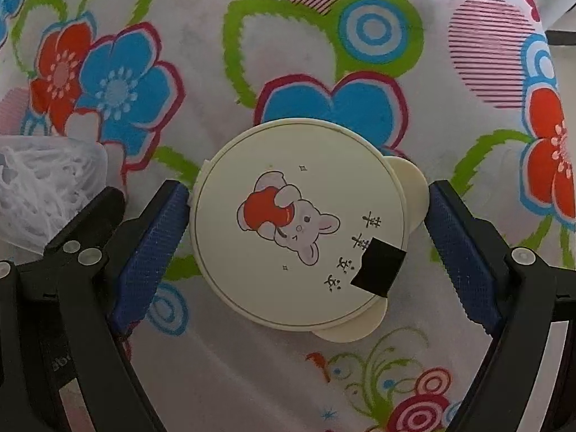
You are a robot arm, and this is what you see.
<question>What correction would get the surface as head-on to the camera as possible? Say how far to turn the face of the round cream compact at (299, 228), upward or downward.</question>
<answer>Turn it 4 degrees upward.</answer>
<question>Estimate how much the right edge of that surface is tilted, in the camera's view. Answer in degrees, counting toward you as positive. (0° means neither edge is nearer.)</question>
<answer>3</answer>
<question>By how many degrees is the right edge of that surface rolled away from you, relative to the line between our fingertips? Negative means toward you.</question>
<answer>-2</answer>
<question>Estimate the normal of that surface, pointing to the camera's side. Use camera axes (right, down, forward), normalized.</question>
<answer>x=-0.09, y=0.03, z=-1.00</answer>
